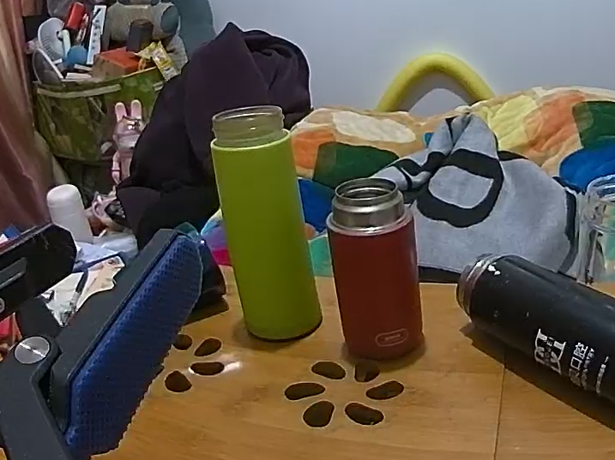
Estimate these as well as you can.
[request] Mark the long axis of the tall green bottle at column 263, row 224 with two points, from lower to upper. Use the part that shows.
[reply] column 288, row 339 and column 243, row 107
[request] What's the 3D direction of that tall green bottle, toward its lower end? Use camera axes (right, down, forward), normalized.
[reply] (0.15, 0.91, 0.39)
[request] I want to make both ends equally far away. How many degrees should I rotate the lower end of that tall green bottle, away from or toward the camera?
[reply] Turn it 23 degrees toward the camera.
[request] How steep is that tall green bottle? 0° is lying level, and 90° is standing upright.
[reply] 88 degrees.
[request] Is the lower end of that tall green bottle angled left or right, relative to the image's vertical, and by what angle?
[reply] 11 degrees right.
